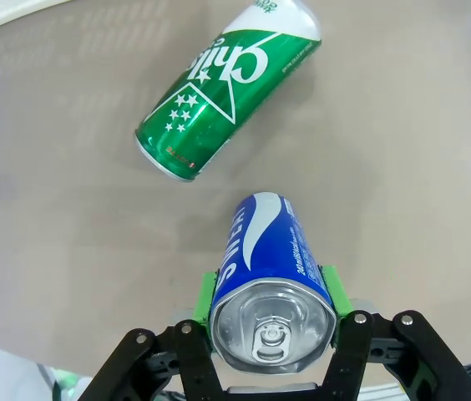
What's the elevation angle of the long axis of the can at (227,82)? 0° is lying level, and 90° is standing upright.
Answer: 1 degree
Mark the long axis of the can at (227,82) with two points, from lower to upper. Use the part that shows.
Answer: (157,167) and (303,4)
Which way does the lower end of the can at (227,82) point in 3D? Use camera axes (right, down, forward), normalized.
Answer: x=-0.65, y=0.72, z=0.24
